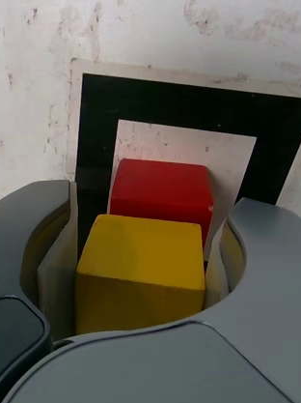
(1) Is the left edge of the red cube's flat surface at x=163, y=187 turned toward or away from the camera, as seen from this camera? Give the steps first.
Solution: Normal (right, down, forward): [0.10, -0.87, -0.49]
Result: Toward
